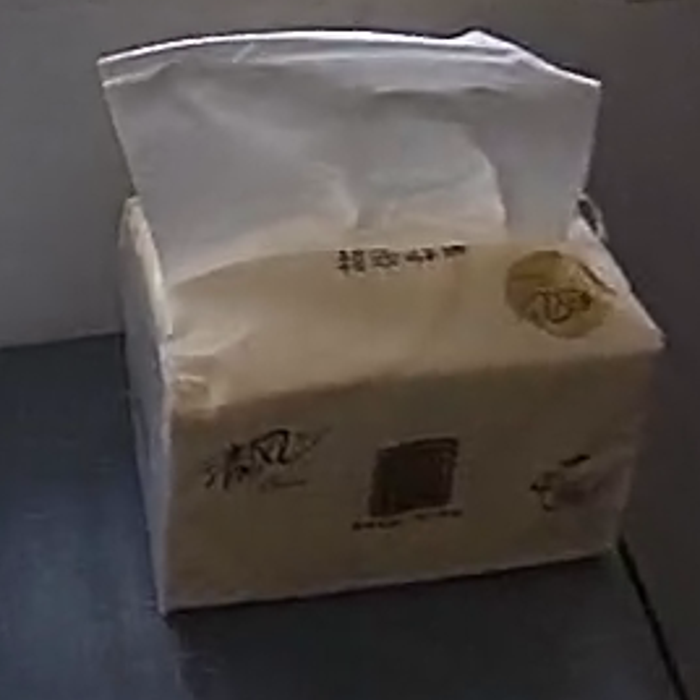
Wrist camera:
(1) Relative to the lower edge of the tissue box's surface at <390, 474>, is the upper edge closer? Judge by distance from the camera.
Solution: yep
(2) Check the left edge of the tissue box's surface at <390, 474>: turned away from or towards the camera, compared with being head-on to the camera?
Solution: towards the camera
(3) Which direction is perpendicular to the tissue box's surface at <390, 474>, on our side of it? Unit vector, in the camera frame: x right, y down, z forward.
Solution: (0.23, 0.60, -0.77)
